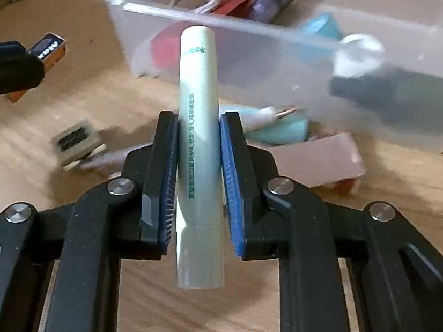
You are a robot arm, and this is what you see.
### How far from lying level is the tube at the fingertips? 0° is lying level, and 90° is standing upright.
18°

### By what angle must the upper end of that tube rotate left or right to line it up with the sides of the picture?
0°

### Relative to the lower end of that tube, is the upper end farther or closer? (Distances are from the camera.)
farther

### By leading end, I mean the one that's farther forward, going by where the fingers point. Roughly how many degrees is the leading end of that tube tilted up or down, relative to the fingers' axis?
up by 42°

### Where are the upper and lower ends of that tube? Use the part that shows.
column 200, row 26 and column 199, row 288

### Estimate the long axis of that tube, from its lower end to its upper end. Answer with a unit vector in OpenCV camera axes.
(-0.02, -0.98, 0.20)

